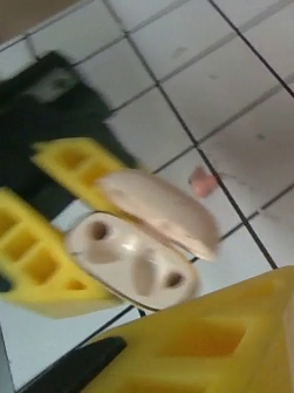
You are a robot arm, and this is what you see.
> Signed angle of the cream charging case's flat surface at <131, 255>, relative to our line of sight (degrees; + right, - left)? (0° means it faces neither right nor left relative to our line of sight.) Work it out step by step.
Normal (right, down, forward): x=-0.22, y=-0.37, z=-0.90
Result: -15
